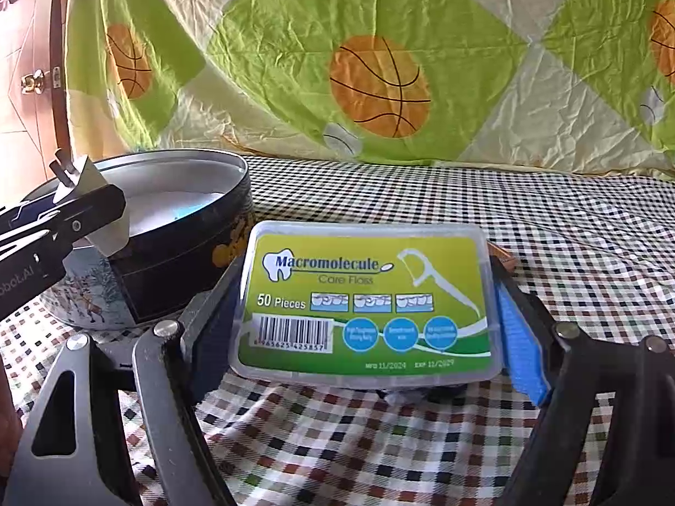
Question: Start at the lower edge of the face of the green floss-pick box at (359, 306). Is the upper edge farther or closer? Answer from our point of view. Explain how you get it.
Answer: Normal (right, down, forward): [-0.06, -0.41, -0.91]
Result: Farther.

